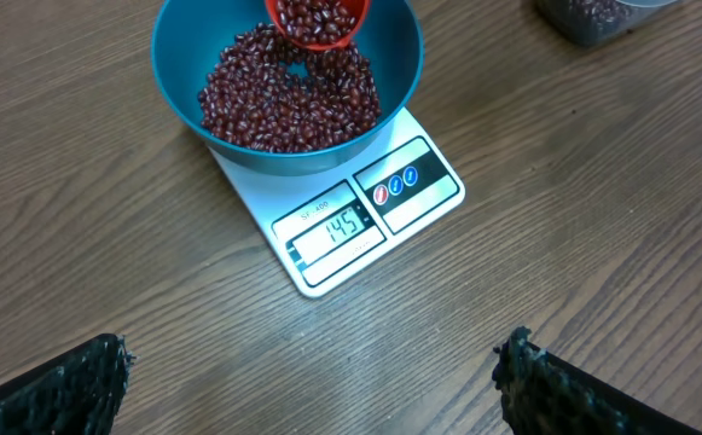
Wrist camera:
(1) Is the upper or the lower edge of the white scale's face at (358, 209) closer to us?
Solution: The lower edge.
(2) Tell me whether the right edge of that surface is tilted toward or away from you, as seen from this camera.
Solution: Away from me.
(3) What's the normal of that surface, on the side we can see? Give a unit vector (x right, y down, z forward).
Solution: (0.17, -0.25, -0.95)
